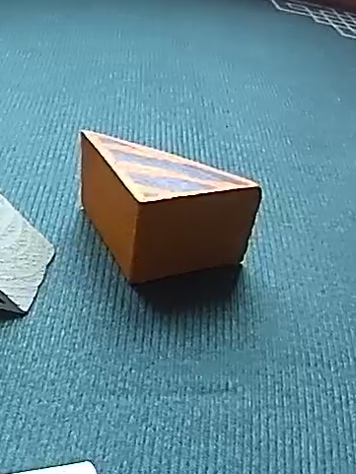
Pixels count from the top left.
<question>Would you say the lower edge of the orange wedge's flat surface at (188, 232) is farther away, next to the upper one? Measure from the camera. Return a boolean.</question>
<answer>true</answer>
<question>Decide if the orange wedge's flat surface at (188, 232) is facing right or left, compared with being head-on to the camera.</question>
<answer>right</answer>
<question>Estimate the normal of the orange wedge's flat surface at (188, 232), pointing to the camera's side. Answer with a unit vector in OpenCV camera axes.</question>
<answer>[0.44, 0.61, -0.66]</answer>
